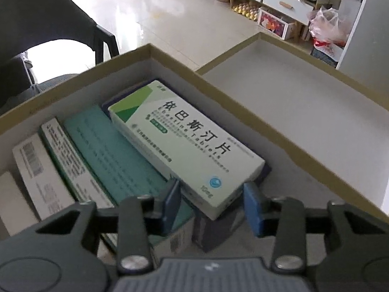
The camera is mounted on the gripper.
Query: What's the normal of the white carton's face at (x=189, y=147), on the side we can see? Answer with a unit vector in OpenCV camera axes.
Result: x=0.02, y=-0.58, z=-0.82
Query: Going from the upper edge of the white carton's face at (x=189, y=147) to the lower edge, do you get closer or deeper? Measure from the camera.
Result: Closer.
